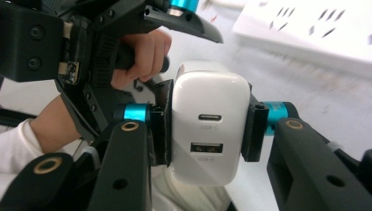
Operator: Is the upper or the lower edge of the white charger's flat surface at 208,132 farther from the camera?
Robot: lower
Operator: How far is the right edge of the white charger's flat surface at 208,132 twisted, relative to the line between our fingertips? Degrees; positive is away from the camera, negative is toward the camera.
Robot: -1
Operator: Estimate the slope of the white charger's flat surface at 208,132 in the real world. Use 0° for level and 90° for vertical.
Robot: 61°
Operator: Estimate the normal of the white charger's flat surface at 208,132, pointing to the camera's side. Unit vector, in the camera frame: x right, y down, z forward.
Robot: [-0.01, 0.29, -0.96]
